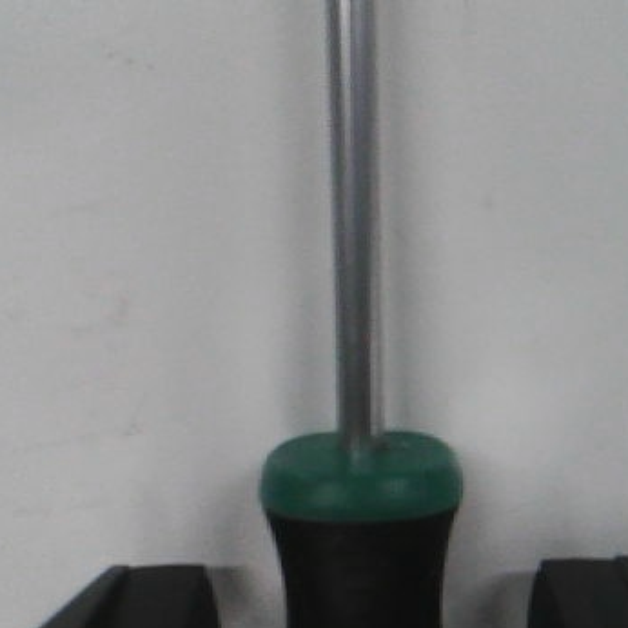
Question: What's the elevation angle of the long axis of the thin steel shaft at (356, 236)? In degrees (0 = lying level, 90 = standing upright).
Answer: 2°

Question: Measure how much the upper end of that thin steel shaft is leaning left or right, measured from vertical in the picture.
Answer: 1° left

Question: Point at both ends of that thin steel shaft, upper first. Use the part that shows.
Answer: (351, 0) and (360, 451)

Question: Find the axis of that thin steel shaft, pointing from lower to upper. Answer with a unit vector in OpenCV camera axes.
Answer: [-0.03, -1.00, -0.05]

